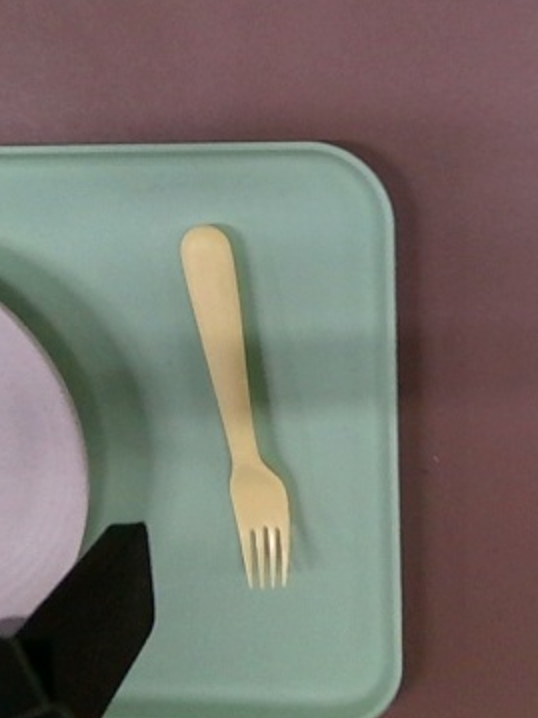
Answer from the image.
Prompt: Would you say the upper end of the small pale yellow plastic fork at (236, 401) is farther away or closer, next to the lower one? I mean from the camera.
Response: Closer

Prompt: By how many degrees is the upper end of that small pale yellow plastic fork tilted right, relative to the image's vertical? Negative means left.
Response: -12

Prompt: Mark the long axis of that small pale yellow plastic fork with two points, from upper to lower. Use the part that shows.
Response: (200, 226) and (274, 587)

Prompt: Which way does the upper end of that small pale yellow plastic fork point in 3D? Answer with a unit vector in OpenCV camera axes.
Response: [-0.20, -0.95, -0.24]

